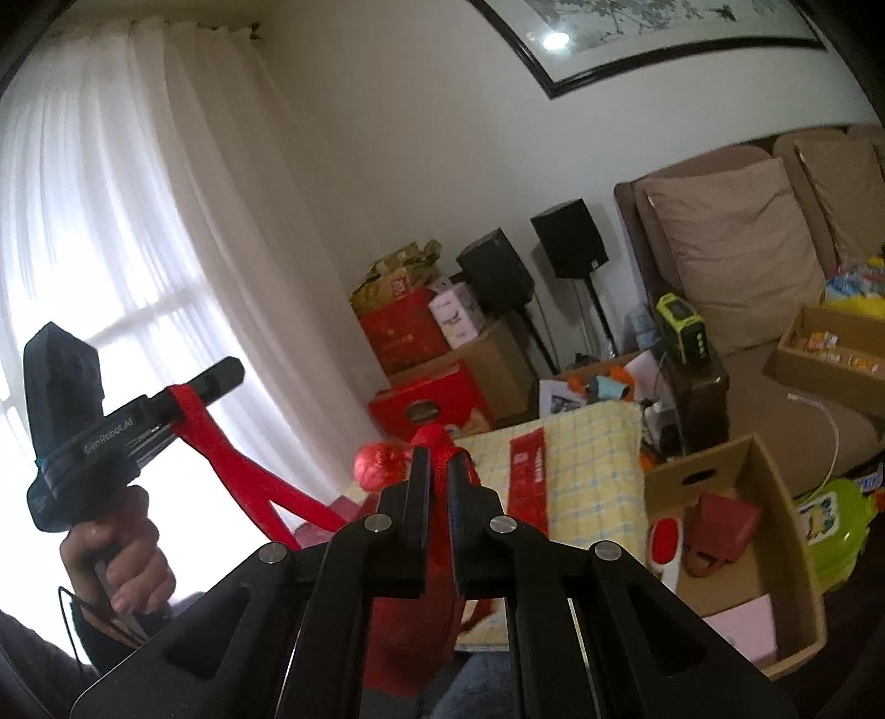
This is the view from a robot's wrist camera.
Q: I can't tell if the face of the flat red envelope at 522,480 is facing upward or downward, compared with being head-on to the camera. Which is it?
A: up
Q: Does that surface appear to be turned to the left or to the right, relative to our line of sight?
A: left
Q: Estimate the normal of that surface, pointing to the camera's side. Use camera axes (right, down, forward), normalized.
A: (-0.54, -0.82, -0.19)
